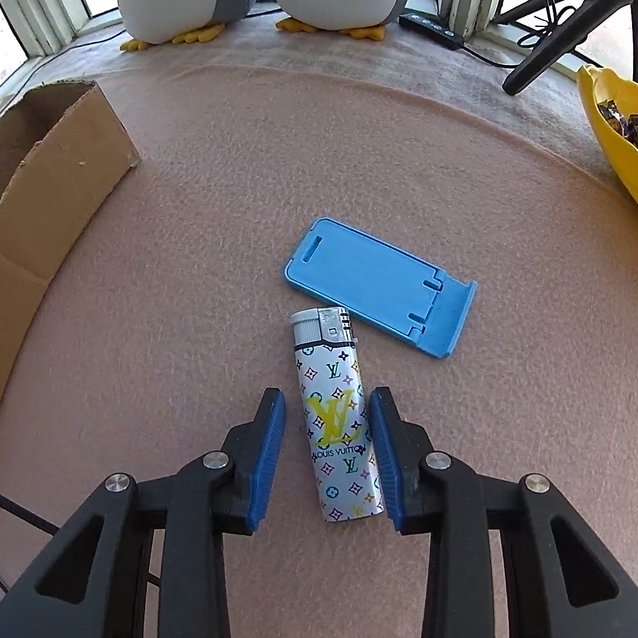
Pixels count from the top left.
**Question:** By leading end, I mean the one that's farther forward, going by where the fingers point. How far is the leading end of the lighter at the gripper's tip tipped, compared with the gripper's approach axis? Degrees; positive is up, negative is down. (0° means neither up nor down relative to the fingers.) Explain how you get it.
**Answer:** Ends: upper (319, 307); lower (352, 519)
Axis, lower to upper (right, down, forward): x=-0.14, y=-0.96, z=0.25
Fingers: x=0.02, y=-0.28, z=0.96
Result: 59

